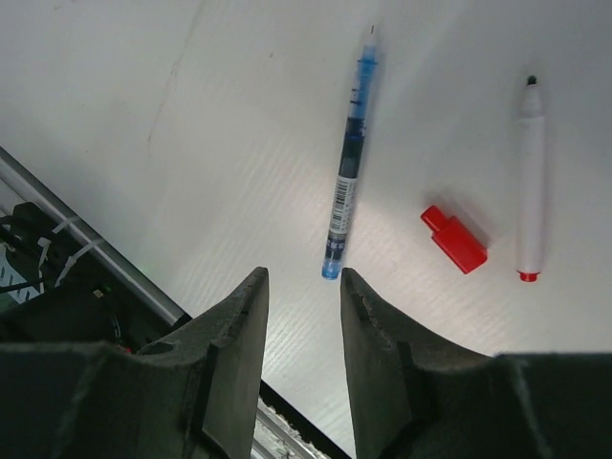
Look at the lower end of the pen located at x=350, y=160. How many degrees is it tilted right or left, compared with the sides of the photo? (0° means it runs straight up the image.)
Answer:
left by 10 degrees
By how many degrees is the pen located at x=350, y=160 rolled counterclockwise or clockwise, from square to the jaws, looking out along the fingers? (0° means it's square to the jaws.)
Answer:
clockwise by 8 degrees
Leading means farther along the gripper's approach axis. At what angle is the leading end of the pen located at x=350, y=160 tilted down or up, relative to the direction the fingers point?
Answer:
up by 60 degrees
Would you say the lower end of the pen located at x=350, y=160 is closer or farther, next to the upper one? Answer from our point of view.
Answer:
farther
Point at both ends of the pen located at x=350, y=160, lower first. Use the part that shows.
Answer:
x=330, y=279 and x=373, y=26
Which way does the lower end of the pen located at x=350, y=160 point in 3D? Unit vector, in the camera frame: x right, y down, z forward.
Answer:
x=-0.12, y=0.92, z=0.37
